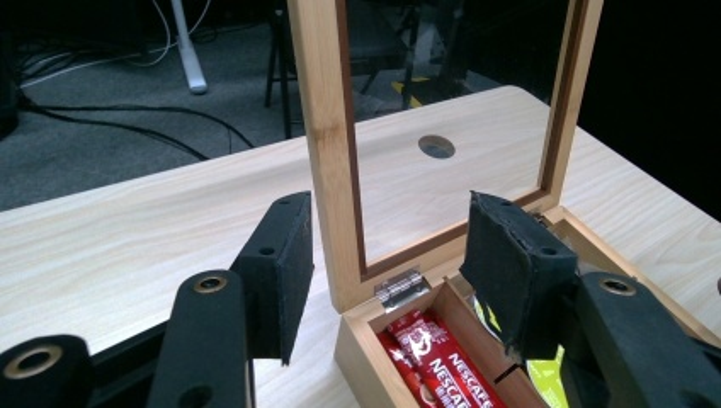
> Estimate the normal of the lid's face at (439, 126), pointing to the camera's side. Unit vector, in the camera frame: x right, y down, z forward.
x=0.55, y=0.35, z=-0.75
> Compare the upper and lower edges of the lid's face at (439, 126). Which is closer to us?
upper
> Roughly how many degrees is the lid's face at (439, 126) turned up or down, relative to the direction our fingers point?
8 degrees down
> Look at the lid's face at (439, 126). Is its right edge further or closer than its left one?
further
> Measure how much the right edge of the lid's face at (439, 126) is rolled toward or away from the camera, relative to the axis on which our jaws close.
34 degrees away
